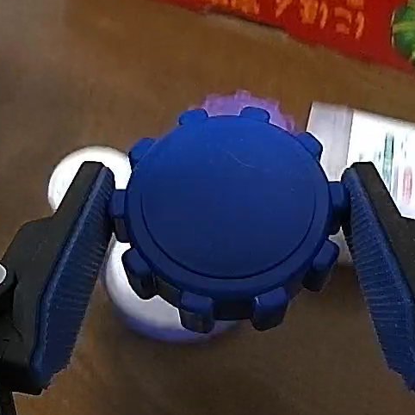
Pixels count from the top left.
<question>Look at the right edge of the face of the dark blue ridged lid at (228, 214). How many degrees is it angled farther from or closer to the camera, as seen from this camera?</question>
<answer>0 deg</answer>
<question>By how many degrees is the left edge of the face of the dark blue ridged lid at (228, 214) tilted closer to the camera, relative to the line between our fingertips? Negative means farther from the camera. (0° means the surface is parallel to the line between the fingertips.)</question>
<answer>0</answer>
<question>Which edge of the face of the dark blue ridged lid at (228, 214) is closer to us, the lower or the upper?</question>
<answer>lower</answer>
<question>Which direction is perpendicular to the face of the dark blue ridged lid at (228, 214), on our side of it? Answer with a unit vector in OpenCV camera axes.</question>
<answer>(-0.03, -0.35, -0.94)</answer>
